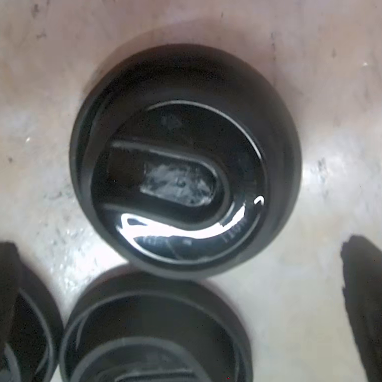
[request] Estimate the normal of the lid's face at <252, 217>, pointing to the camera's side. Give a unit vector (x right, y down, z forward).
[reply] x=-0.04, y=0.48, z=-0.87
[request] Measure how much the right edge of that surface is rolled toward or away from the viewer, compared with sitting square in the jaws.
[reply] Toward the viewer by 4°.
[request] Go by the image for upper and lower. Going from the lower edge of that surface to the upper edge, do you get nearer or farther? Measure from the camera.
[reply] Nearer.
